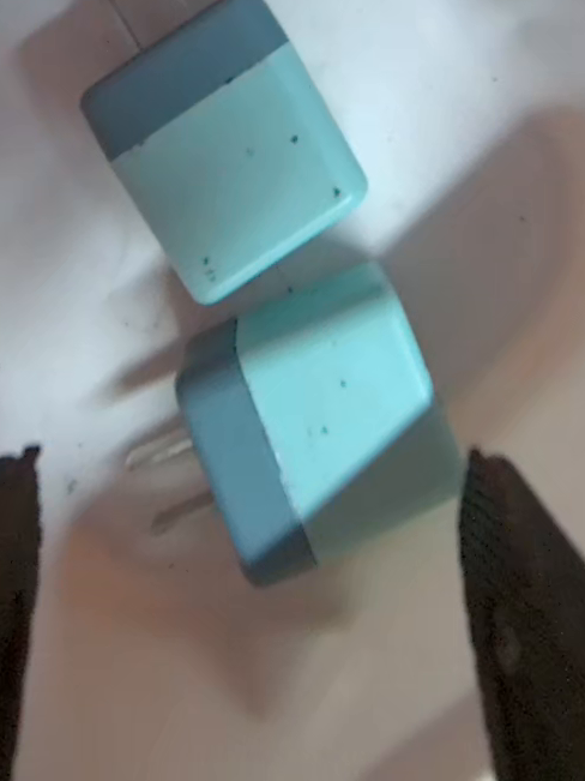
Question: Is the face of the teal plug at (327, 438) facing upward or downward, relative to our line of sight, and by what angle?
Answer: 22 degrees down.

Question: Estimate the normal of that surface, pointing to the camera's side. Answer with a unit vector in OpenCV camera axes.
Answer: [0.05, 0.33, -0.94]

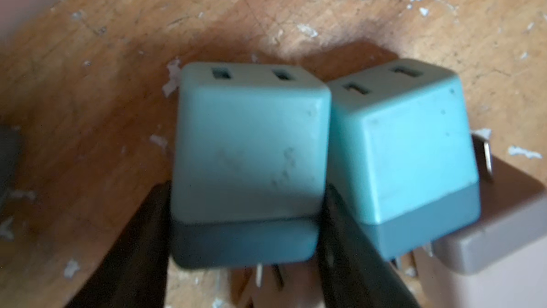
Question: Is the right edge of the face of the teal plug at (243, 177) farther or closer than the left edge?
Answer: Farther.

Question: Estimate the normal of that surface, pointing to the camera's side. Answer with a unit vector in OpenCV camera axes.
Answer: [0.28, 0.41, -0.87]

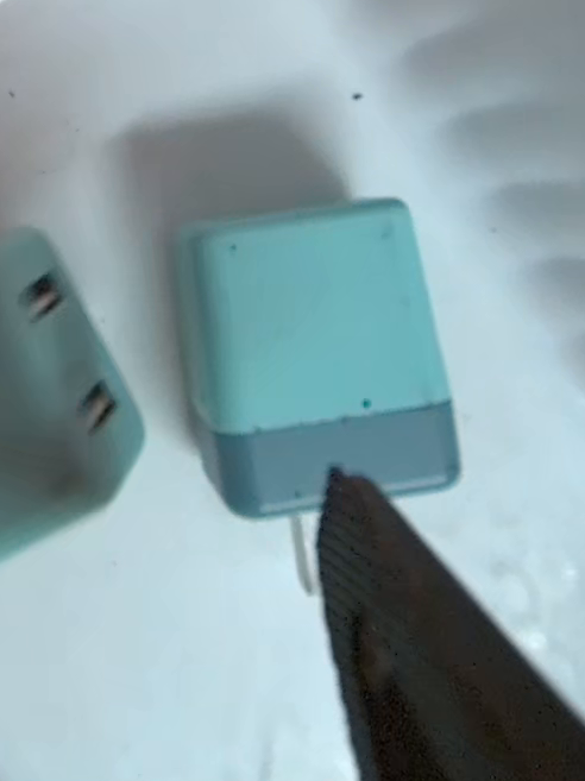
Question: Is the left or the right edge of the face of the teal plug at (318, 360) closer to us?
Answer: Left.

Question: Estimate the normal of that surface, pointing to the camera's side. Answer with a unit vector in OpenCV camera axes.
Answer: [0.30, 0.18, -0.94]

